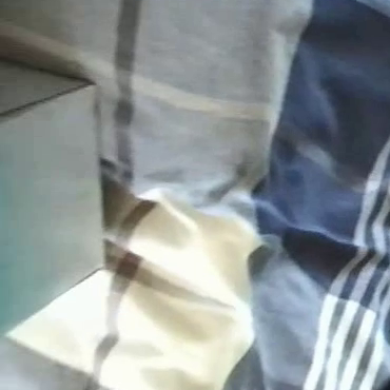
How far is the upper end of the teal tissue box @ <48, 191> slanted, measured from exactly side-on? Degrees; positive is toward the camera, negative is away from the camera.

31

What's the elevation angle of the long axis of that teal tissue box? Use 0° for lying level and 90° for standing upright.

0°

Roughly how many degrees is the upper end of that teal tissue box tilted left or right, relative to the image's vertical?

0°

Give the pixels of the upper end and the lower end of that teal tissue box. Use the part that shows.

<48, 63> and <48, 324>

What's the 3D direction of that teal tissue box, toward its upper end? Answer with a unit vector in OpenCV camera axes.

(0.02, -0.86, -0.51)

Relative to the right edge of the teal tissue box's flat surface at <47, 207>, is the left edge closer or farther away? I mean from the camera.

closer

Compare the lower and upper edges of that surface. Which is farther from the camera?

the lower edge

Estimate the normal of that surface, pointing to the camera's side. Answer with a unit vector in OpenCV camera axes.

(0.78, 0.34, -0.53)

